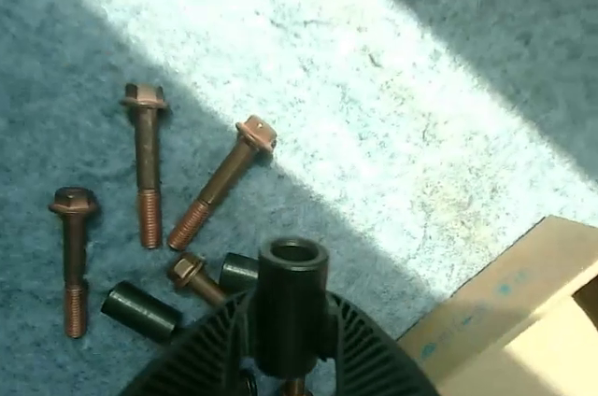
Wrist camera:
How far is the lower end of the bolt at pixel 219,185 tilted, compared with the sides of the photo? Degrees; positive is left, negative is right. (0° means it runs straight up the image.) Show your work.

Ends: lower 172,248; upper 265,123
Result: 37

